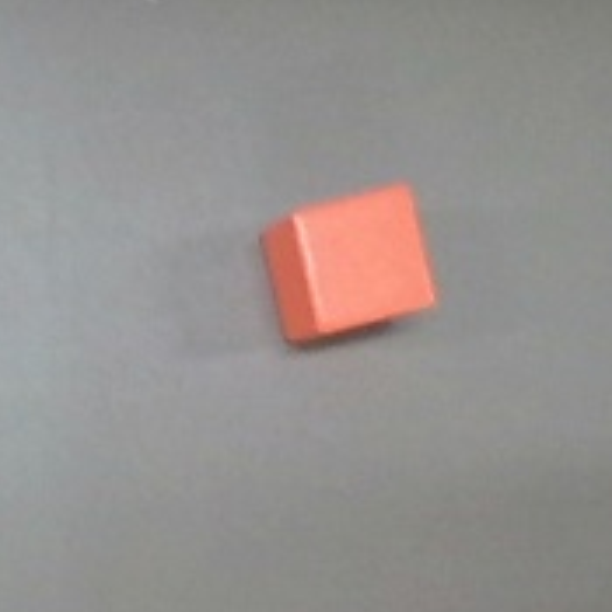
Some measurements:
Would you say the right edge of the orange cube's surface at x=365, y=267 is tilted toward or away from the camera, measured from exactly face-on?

Away

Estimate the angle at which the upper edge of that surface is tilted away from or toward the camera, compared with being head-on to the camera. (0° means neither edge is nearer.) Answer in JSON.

{"direction": "away", "degrees": 8}

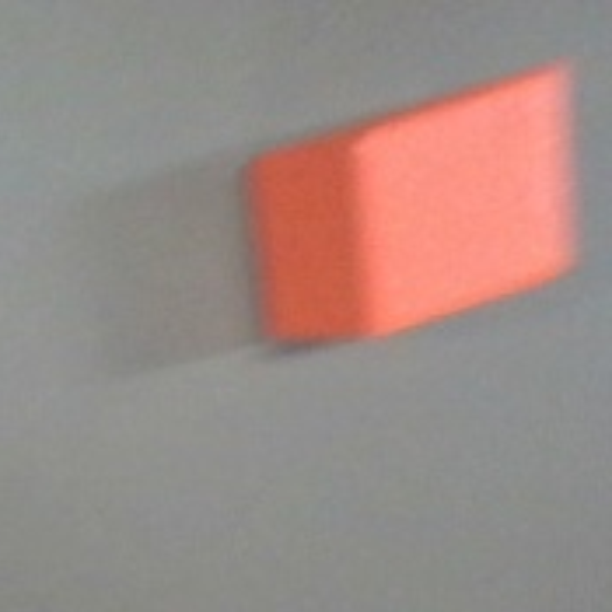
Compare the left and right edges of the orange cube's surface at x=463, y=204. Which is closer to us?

Left

